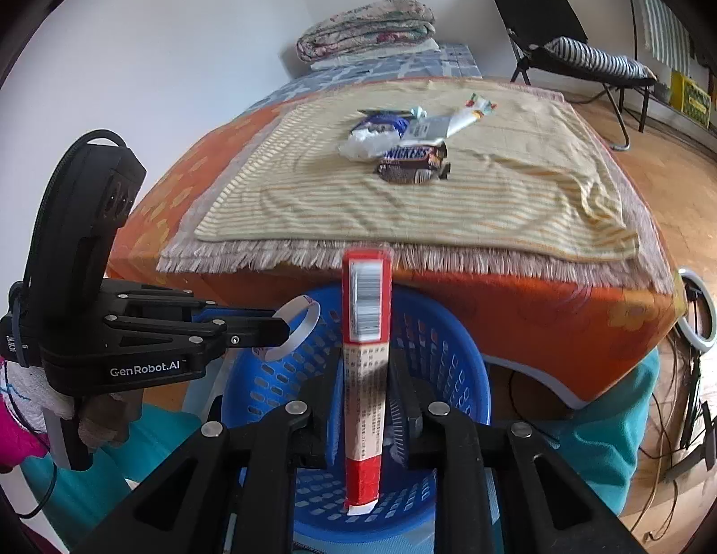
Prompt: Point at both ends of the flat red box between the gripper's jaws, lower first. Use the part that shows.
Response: x=362, y=516 and x=368, y=249

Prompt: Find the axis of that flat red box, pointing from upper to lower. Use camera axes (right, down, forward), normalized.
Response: [-0.01, 0.99, 0.13]

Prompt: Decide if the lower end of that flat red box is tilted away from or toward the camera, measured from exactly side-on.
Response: away from the camera

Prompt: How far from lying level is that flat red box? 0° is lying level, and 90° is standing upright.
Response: 41 degrees

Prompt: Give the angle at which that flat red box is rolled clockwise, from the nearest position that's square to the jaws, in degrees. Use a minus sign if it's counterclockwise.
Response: 0

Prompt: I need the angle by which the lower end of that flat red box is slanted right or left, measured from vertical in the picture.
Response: left by 1 degree

